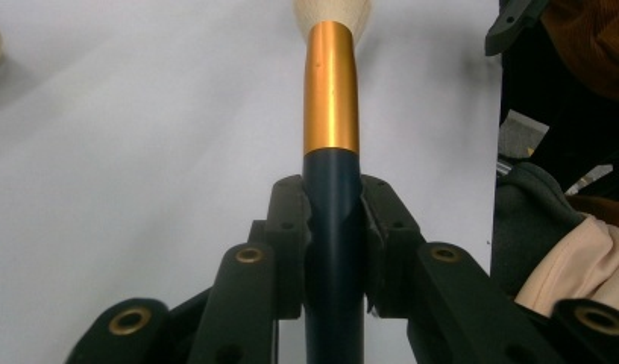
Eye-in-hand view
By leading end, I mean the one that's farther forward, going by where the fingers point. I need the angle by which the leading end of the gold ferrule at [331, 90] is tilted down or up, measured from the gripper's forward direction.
53° up
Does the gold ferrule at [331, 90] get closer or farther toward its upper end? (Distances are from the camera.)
farther
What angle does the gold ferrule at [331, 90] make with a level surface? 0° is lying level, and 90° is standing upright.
15°
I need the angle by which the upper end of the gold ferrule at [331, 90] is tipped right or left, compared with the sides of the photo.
2° left
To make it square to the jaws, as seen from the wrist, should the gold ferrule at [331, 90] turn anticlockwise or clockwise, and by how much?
0°
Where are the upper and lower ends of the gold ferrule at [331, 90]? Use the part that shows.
[329, 21] and [334, 153]
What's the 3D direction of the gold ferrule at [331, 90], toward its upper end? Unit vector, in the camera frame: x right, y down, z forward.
[-0.01, -0.94, 0.33]
